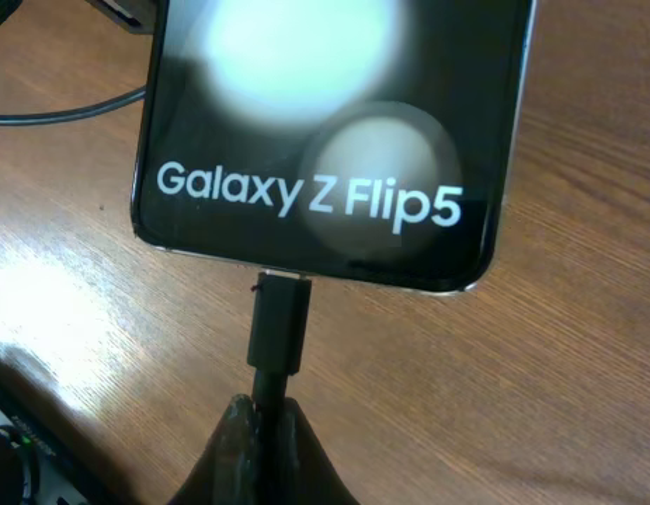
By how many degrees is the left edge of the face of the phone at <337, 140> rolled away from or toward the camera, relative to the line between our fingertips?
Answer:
Away by 11 degrees
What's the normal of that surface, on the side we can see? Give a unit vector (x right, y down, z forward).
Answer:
[-0.08, 0.04, -1.00]
